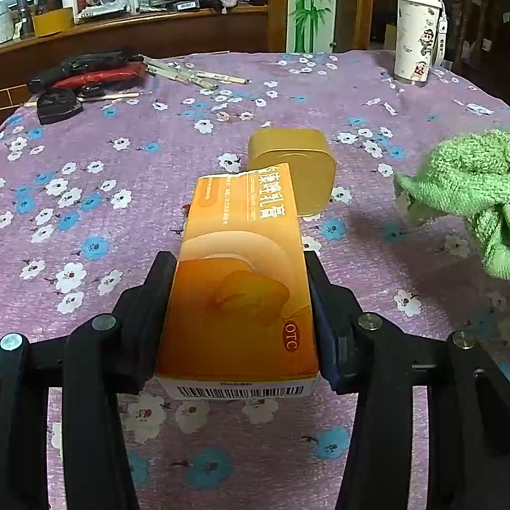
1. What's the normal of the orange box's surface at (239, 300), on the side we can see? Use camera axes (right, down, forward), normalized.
(-0.09, -0.66, -0.74)
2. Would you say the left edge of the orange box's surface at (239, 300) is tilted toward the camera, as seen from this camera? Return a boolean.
False
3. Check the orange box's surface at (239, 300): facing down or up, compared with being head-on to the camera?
Up
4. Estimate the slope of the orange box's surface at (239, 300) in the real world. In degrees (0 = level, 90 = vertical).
7°
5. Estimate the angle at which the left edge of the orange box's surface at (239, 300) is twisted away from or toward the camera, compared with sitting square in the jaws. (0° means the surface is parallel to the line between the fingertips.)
Away by 8°
